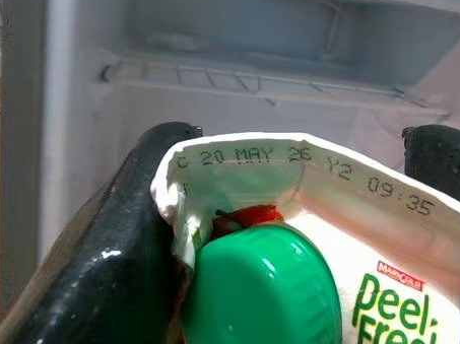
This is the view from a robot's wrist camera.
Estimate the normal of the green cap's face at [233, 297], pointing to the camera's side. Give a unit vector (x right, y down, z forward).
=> x=-0.54, y=0.06, z=-0.84
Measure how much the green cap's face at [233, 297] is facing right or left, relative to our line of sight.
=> 33° left.
